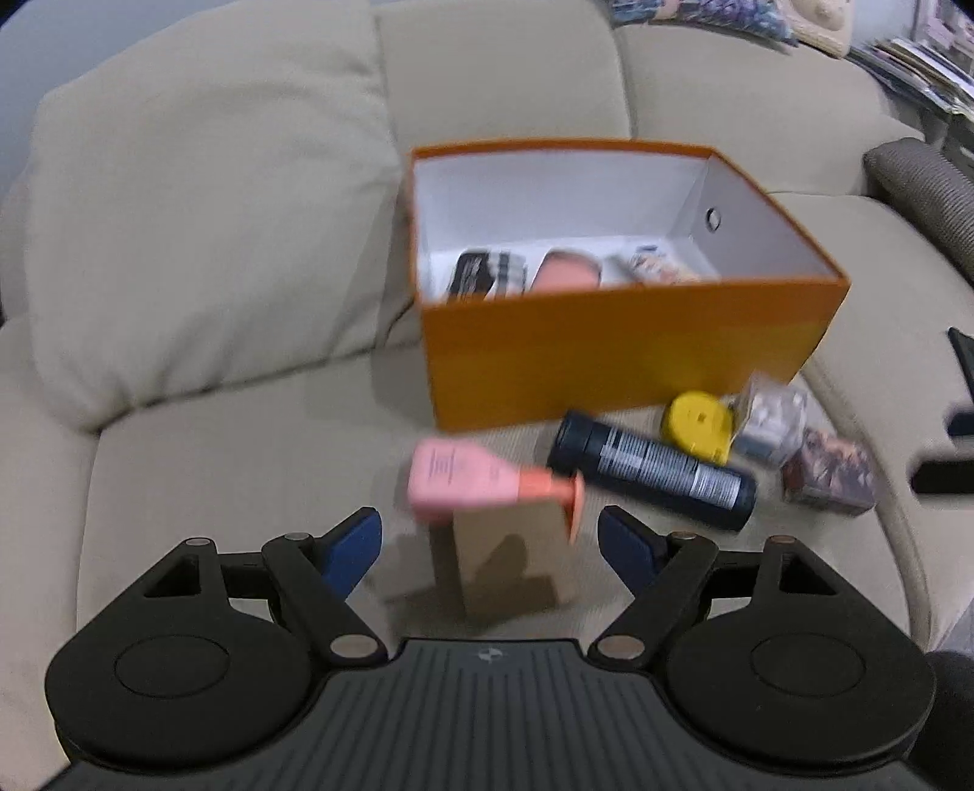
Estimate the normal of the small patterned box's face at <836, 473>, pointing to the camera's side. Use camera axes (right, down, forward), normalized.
(0.00, -0.58, -0.82)

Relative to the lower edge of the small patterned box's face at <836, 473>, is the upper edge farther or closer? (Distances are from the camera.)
Farther.

